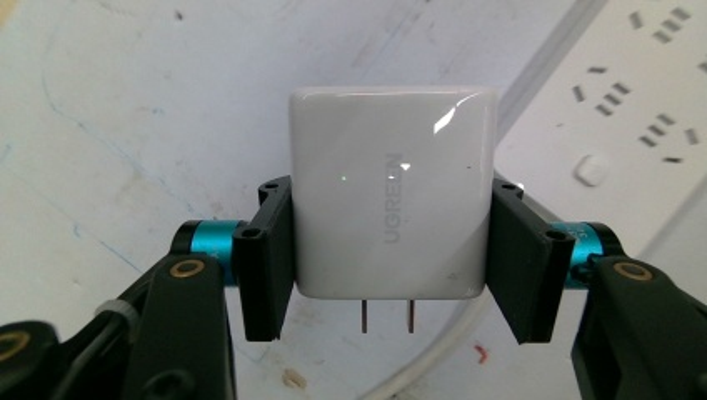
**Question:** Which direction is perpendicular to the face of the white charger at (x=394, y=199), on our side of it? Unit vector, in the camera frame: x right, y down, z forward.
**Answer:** [-0.04, 0.22, -0.97]

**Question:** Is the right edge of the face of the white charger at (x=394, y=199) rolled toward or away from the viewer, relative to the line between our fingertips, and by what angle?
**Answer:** Toward by 2 deg.

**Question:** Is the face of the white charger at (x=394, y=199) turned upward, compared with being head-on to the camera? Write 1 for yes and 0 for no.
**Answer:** 0

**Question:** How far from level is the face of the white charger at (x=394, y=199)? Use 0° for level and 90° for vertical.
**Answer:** 11 deg.

